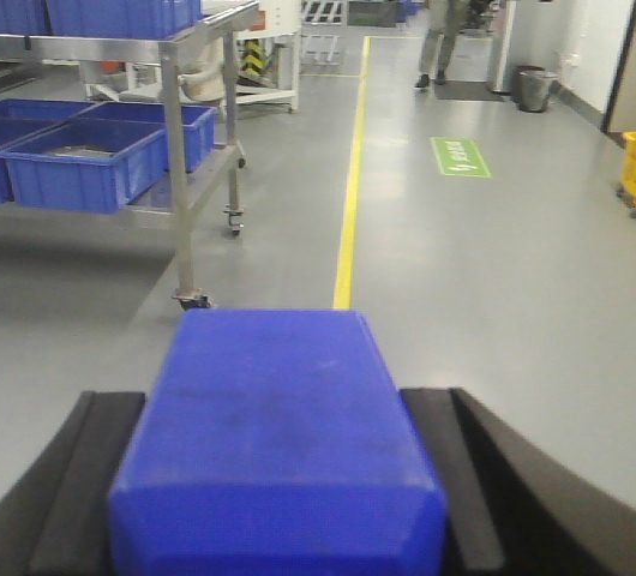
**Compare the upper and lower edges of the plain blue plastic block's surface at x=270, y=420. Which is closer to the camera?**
The lower edge.

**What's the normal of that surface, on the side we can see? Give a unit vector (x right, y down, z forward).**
x=0.02, y=-0.90, z=-0.43

